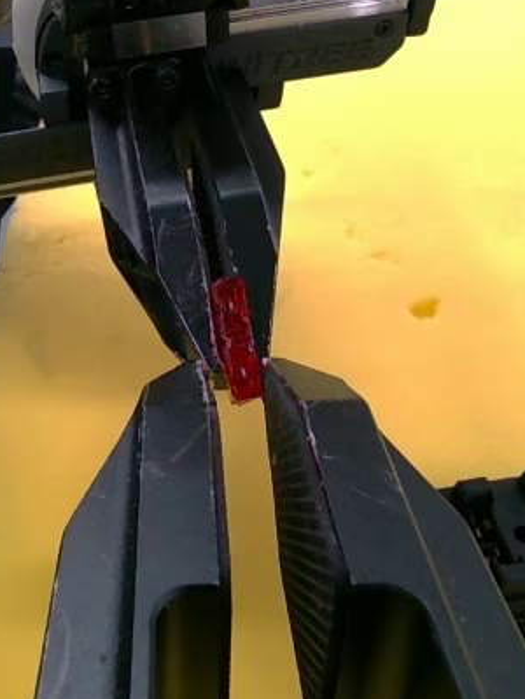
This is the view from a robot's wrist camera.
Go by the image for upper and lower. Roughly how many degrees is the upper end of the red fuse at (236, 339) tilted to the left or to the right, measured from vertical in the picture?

To the left by 12°.

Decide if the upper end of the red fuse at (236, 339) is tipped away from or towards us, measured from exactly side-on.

Away from us.

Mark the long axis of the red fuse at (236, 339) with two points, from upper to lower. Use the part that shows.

(223, 278) and (249, 401)

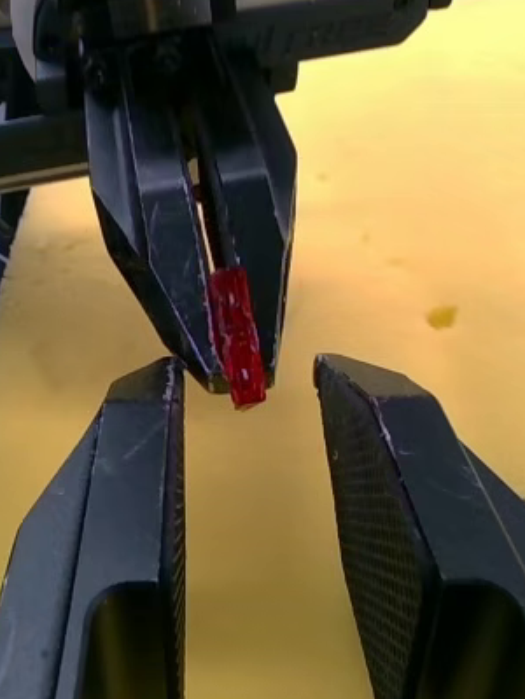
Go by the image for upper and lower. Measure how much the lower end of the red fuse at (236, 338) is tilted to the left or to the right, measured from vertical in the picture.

To the right by 13°.

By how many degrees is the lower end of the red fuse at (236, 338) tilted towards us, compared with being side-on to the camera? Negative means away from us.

32

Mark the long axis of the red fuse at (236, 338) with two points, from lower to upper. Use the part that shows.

(253, 407) and (220, 269)

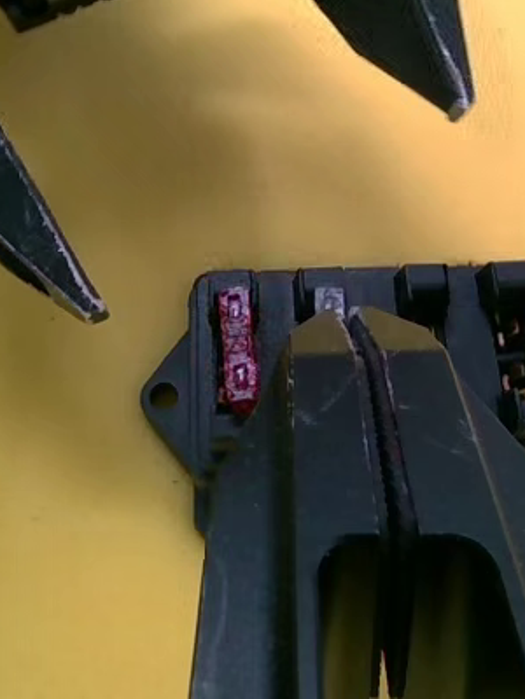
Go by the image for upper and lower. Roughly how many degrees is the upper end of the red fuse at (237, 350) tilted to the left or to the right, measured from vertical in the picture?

To the left by 3°.

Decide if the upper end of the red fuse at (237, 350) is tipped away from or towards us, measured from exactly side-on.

Away from us.

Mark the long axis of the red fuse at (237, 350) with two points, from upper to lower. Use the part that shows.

(234, 287) and (241, 415)

